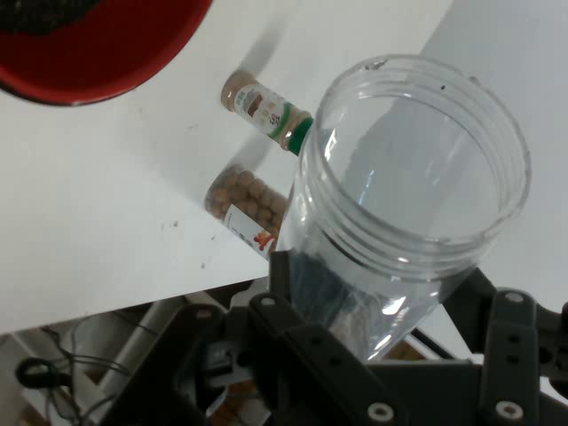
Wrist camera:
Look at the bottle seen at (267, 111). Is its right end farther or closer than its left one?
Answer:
closer
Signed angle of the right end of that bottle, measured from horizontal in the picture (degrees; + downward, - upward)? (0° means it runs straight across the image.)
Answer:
35
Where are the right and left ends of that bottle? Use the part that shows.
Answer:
(307, 140) and (226, 82)
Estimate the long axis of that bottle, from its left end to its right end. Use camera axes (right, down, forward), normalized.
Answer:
x=0.75, y=0.58, z=-0.32
